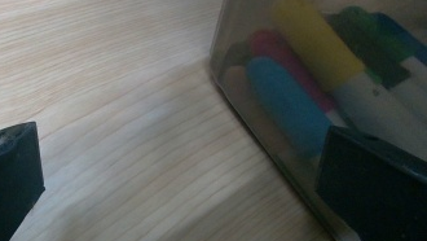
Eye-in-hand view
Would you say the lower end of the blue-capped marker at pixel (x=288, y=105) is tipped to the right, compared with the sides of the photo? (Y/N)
Y
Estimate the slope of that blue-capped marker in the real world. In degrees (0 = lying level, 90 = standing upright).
11 deg
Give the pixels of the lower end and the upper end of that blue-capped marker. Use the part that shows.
(x=326, y=157) and (x=253, y=58)
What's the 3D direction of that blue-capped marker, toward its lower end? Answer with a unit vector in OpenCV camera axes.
x=0.55, y=0.83, z=-0.07
